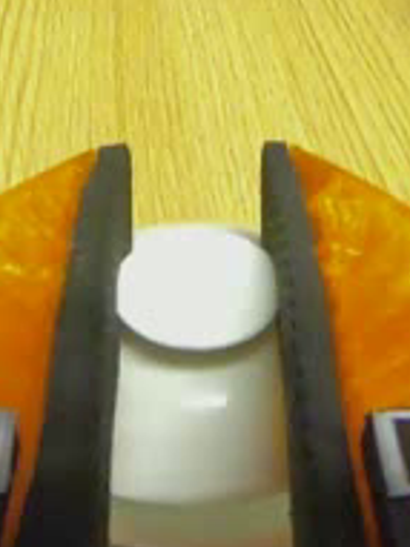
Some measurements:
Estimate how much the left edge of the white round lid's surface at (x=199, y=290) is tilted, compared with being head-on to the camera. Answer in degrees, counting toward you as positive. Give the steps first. Normal (right, down, forward): (0.05, -0.61, -0.79)
Result: 3
